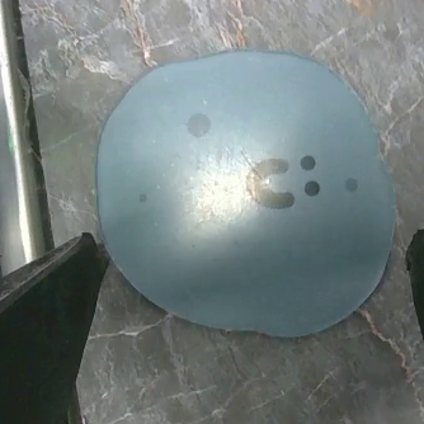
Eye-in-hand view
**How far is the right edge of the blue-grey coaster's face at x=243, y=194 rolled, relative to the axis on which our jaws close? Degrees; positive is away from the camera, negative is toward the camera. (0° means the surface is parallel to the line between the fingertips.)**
1

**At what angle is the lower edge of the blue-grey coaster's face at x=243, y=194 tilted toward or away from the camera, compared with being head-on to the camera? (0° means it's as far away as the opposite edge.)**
Toward the camera by 9°.

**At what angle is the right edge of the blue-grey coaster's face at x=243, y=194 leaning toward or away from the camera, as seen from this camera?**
Toward the camera by 1°.

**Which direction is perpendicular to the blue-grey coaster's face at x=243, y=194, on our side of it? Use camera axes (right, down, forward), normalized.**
(-0.07, -0.12, -0.99)

